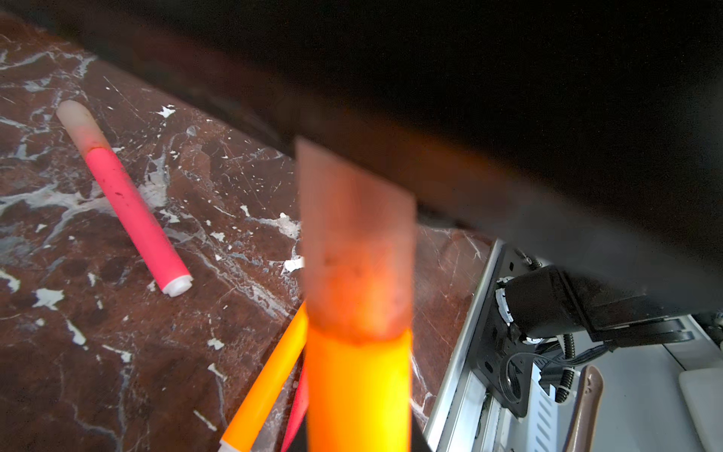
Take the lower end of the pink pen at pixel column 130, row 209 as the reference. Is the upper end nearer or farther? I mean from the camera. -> farther
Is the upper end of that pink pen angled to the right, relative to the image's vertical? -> no
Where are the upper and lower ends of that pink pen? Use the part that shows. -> column 63, row 101 and column 182, row 293
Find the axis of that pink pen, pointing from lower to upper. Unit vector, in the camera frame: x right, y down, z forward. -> [-0.61, -0.79, 0.10]
